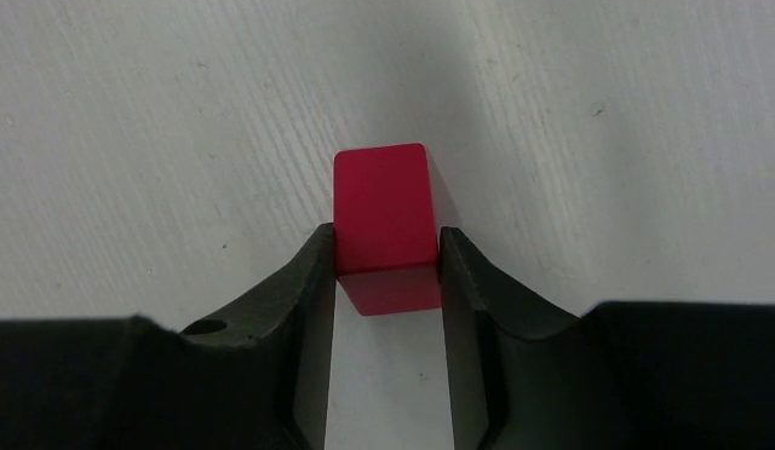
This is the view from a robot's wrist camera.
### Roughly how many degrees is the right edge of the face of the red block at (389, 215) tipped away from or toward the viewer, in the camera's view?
toward the viewer by 6 degrees

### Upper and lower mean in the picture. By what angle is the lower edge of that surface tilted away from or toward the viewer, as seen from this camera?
toward the viewer by 13 degrees

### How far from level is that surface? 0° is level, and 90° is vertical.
30 degrees

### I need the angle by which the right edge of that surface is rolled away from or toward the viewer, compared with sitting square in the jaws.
toward the viewer by 5 degrees

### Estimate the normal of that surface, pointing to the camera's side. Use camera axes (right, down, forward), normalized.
[-0.11, -0.20, -0.97]

